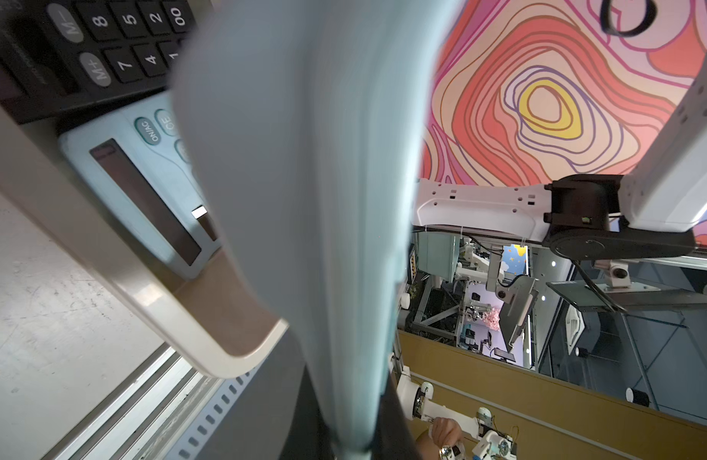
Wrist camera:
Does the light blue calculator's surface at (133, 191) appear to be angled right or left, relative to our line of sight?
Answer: right
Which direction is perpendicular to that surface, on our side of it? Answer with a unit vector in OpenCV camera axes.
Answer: (0.85, 0.13, -0.50)
